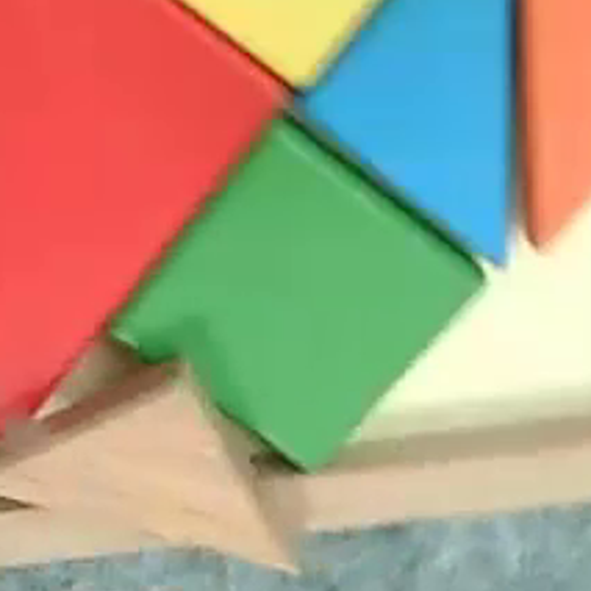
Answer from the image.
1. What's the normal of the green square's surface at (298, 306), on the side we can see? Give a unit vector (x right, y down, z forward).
x=0.03, y=0.35, z=-0.93
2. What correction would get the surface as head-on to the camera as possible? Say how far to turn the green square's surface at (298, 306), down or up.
Turn it up by 21°
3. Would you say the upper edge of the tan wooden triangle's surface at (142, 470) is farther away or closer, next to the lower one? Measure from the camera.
Closer
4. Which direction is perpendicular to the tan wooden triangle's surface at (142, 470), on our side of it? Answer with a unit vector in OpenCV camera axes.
x=0.02, y=0.61, z=-0.80
